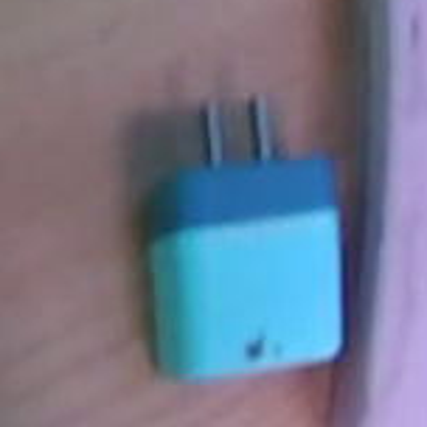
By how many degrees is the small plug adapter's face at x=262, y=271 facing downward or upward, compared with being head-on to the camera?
Up by 5 degrees

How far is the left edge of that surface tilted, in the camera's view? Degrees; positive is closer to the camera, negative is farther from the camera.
22

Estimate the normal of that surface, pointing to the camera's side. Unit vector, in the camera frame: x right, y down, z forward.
x=0.34, y=-0.13, z=-0.93

